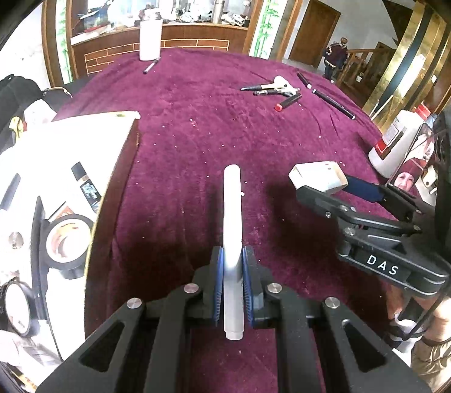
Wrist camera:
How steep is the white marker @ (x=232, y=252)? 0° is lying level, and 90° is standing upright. 7 deg.
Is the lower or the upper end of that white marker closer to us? Lower.
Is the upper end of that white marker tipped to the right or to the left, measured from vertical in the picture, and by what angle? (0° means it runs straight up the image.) 0 deg.
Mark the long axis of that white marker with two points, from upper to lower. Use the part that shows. (x=232, y=164) and (x=233, y=340)
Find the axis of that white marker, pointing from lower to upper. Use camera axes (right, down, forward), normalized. (0.01, -0.90, 0.44)
